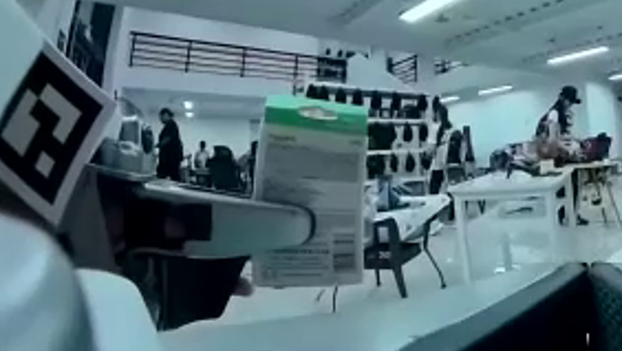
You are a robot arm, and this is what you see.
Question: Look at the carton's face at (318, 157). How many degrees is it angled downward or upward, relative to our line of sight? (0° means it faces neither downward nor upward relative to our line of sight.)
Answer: 0 deg

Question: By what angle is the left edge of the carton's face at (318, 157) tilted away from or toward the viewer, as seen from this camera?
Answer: toward the viewer by 2 deg

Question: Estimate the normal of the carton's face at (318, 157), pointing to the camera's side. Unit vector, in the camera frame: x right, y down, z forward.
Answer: (0.02, 0.05, -1.00)

